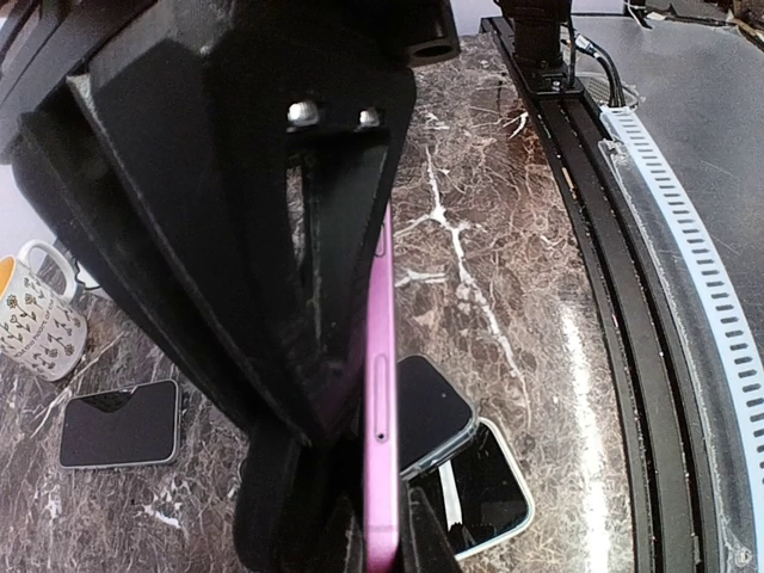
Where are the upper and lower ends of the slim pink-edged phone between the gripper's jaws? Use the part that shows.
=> (382, 205) and (379, 572)
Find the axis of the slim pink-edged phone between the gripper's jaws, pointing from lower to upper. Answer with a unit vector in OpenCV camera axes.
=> [0.00, -0.86, 0.50]
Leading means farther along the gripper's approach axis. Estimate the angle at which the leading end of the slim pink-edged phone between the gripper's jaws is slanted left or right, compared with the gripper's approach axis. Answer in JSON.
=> {"direction": "right", "degrees": 2}
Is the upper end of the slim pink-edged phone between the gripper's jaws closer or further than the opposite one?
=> Further
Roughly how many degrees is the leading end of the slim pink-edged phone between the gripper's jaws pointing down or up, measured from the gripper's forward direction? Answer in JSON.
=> {"direction": "up", "degrees": 36}
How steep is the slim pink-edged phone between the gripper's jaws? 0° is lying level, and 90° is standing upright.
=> 5 degrees
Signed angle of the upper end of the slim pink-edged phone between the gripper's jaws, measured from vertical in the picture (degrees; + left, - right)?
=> 0
